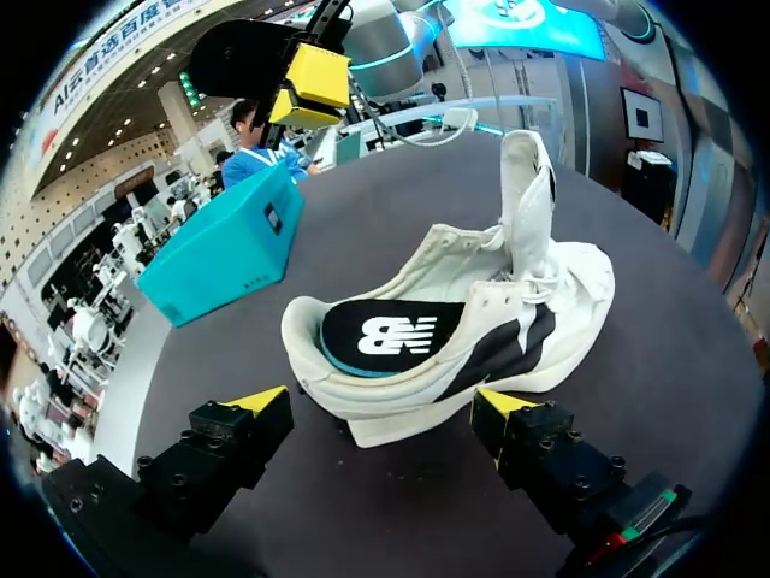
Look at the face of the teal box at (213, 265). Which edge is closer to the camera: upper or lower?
the upper edge

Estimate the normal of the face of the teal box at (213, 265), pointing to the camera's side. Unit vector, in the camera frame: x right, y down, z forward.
x=0.19, y=0.64, z=-0.74

